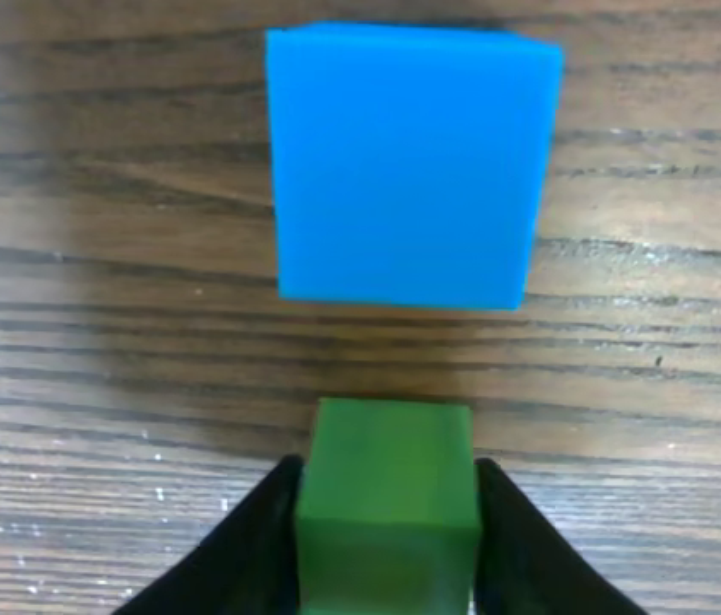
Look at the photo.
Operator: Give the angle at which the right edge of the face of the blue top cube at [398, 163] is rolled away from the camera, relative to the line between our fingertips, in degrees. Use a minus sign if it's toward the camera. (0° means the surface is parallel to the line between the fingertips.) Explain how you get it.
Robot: Normal (right, down, forward): x=-0.09, y=0.45, z=-0.89
Line between the fingertips: x=1.00, y=0.02, z=-0.06
Result: -2
